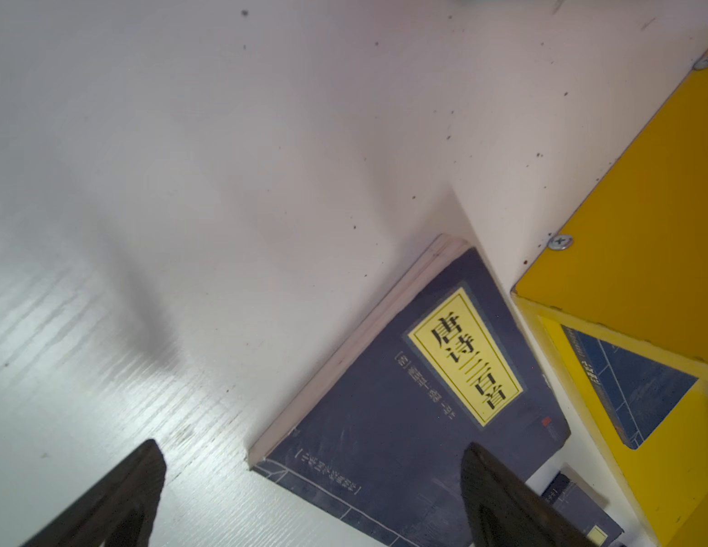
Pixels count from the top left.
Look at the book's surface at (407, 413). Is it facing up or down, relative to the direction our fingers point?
Up.
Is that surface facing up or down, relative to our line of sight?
Down.
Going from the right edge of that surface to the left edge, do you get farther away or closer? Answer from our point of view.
Closer.
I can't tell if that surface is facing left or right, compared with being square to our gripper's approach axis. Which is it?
Right.
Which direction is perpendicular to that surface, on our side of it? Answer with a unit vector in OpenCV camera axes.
[0.43, 0.28, -0.86]
